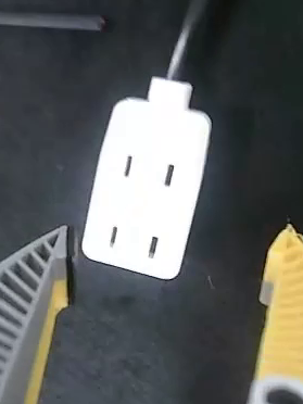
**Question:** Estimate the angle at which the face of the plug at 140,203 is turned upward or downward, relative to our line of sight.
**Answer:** 10° down

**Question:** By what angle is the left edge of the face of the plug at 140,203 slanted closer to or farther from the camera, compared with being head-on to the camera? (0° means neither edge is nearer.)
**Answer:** 7° farther

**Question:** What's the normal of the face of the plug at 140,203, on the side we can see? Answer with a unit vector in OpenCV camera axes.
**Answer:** [-0.10, 0.16, -0.98]

